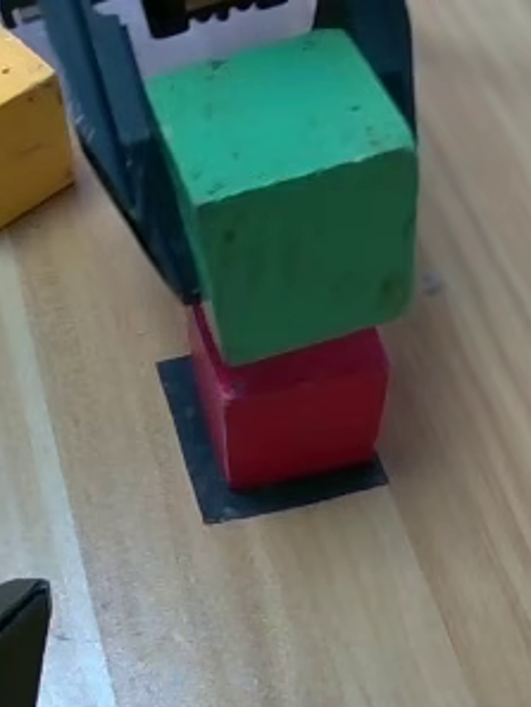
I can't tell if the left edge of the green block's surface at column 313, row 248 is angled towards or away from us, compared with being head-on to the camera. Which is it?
Towards.
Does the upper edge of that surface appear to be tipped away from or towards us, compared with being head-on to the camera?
Towards.
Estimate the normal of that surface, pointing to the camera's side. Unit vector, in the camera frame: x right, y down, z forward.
x=0.28, y=0.65, z=-0.71
